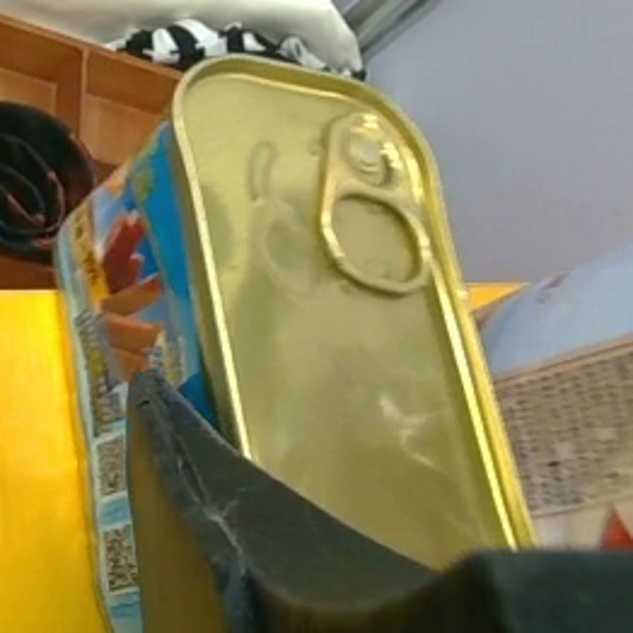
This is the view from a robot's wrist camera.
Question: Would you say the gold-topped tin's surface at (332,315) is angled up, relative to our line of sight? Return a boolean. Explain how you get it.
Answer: Normal (right, down, forward): (0.60, -0.31, -0.74)
Result: True

